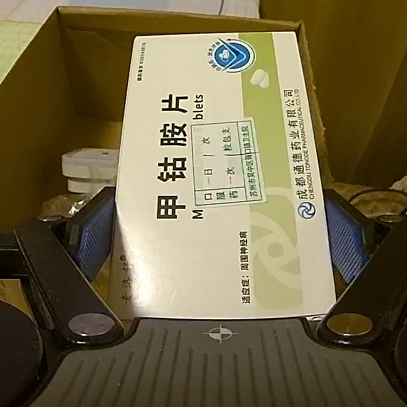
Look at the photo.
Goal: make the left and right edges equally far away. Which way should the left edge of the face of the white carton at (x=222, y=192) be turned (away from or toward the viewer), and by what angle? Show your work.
Normal (right, down, forward): x=-0.06, y=-0.39, z=-0.92
Result: turn it toward the viewer by 1 degree

